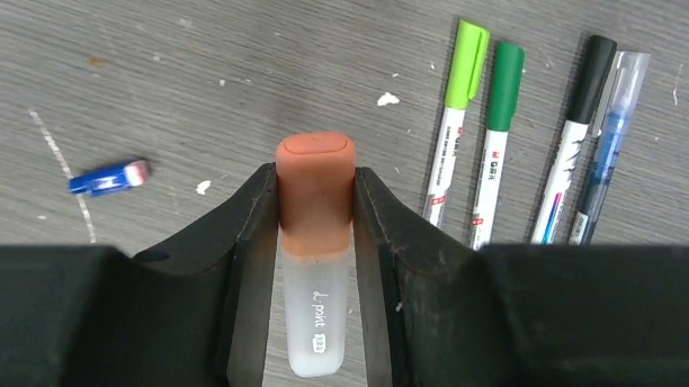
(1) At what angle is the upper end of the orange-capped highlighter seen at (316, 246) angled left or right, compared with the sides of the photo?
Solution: 2 degrees left.
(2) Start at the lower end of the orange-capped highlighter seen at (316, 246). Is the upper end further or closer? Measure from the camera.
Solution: Closer.
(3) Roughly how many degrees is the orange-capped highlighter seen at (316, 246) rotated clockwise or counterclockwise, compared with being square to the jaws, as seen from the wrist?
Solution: 1 degree counterclockwise.
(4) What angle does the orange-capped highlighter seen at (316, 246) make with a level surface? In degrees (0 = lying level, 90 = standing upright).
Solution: 18 degrees.
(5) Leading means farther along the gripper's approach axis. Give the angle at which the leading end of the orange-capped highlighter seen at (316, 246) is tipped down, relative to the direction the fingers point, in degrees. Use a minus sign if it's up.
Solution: -71
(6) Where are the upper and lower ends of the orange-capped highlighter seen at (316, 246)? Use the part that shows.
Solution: (312, 132) and (320, 376)
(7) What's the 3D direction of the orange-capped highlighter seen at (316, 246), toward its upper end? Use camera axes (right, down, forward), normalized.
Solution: x=0.01, y=-0.76, z=-0.65
